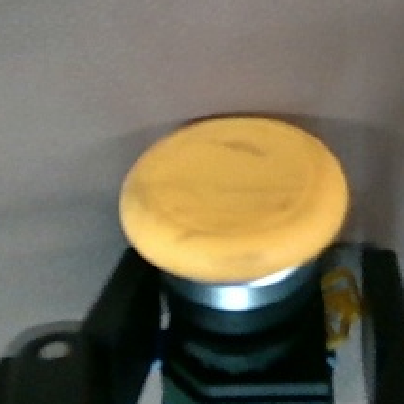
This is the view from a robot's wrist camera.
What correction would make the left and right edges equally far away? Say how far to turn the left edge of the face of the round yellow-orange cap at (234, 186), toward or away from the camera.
Turn it toward the camera by 6 deg
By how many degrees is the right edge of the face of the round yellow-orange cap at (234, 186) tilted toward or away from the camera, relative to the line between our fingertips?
0 deg
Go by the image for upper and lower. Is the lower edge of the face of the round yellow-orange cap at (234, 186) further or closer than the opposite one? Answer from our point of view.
Closer
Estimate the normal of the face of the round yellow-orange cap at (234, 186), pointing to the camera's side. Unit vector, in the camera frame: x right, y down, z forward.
[-0.12, -0.59, -0.80]
